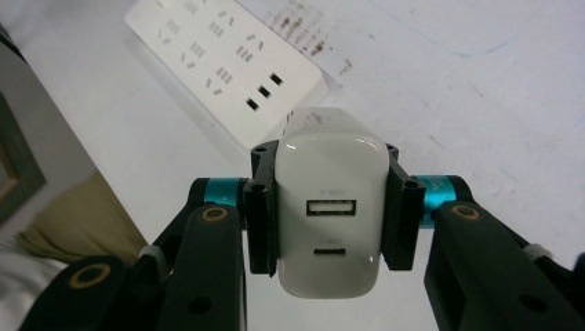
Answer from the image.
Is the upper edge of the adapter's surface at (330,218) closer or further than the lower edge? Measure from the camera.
Closer

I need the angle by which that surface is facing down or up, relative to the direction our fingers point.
Up by 2°

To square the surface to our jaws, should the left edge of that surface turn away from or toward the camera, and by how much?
Turn it toward the camera by 1°

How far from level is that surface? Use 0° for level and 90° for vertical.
31°

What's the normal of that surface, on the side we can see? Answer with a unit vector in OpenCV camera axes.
[-0.01, 0.27, -0.96]

